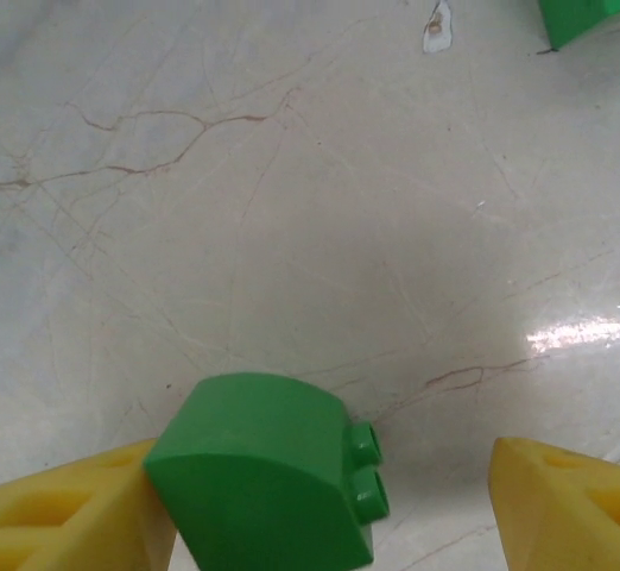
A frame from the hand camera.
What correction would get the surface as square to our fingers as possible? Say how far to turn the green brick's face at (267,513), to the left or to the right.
Turn it 2° right

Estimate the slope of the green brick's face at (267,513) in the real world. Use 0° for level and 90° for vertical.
4°

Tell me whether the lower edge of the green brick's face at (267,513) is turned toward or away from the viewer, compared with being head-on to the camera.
Away

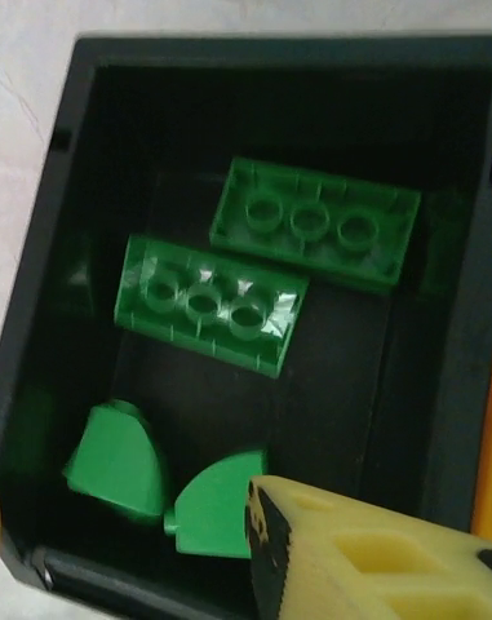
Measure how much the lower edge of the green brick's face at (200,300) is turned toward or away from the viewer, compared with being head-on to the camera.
9° toward

